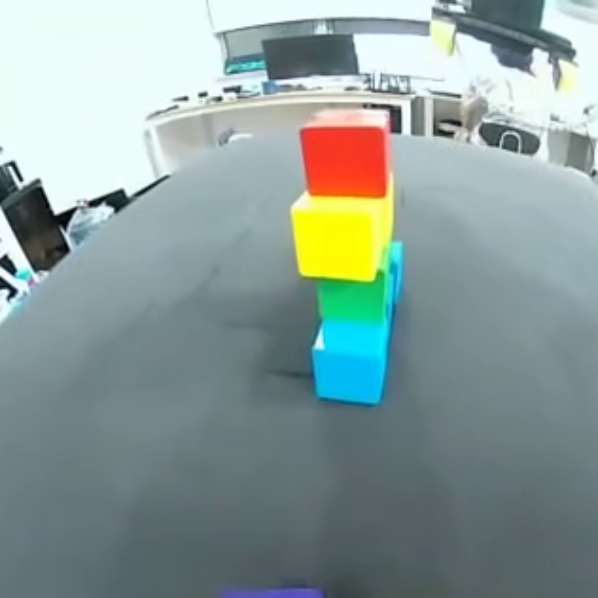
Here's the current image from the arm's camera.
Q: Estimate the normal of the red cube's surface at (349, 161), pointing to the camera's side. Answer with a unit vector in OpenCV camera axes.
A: [-0.17, 0.49, -0.86]
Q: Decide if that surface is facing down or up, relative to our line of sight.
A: down
